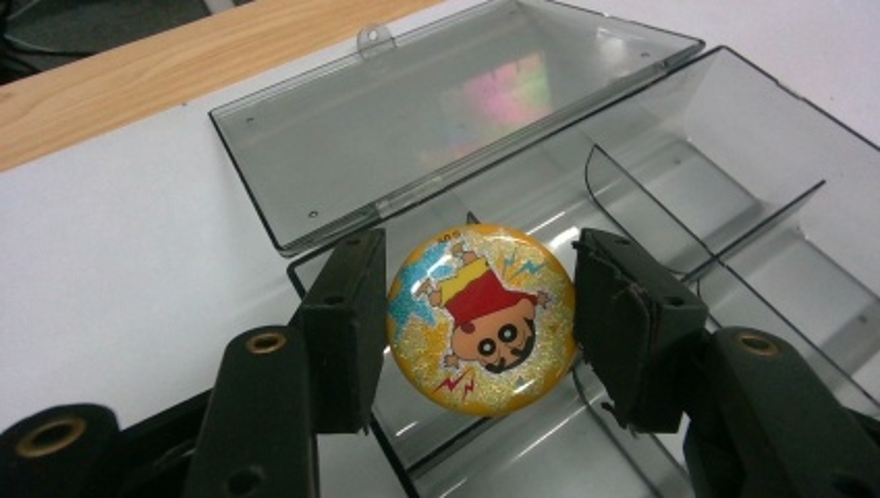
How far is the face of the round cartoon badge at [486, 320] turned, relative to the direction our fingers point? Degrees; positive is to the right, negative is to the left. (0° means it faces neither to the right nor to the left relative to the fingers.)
-2
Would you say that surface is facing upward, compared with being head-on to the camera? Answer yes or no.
Yes
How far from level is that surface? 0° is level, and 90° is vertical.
3°
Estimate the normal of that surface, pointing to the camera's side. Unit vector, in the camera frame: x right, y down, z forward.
x=-0.03, y=-0.45, z=-0.89
